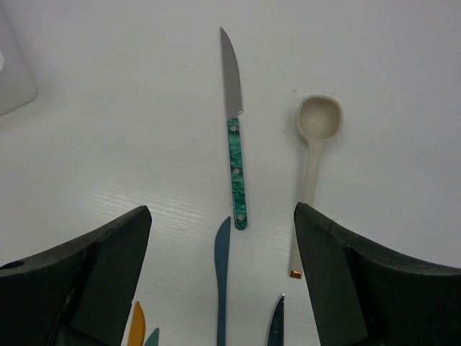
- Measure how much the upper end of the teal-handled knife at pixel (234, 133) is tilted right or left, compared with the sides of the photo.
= 3° left
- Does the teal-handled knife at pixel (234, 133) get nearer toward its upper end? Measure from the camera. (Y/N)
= N
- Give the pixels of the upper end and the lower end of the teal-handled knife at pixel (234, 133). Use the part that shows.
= (228, 27) and (240, 229)
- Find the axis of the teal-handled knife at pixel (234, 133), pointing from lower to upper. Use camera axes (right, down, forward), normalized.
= [-0.05, -0.95, 0.31]
